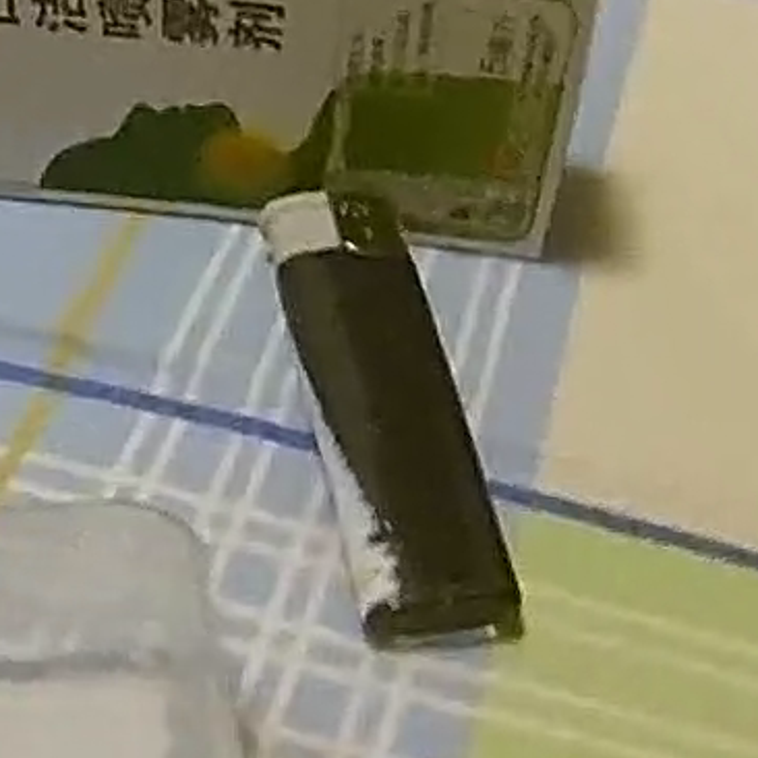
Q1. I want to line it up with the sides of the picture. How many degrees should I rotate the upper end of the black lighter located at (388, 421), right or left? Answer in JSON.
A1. {"turn": "right", "degrees": 15}

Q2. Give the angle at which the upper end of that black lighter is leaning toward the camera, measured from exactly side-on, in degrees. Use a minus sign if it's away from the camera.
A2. -40

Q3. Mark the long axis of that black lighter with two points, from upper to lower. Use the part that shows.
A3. (321, 187) and (447, 656)

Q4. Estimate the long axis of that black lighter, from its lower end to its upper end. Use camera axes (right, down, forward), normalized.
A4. x=-0.20, y=-0.74, z=0.65

